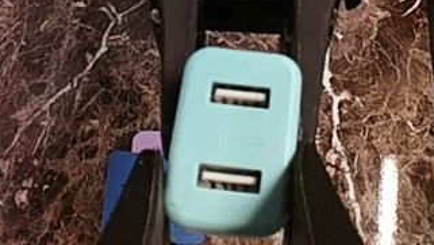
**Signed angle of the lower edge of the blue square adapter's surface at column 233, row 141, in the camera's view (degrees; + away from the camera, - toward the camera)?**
-11

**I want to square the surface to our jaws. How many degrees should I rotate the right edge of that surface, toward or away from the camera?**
turn it 2 deg toward the camera

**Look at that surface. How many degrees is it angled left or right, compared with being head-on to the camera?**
2 deg right

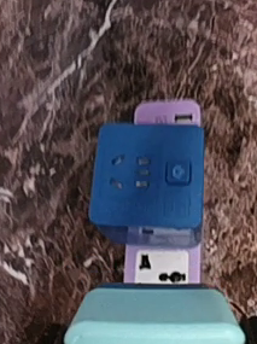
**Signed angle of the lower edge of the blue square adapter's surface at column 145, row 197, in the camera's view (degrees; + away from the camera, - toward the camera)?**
-16

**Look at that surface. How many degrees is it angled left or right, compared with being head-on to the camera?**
8 deg left

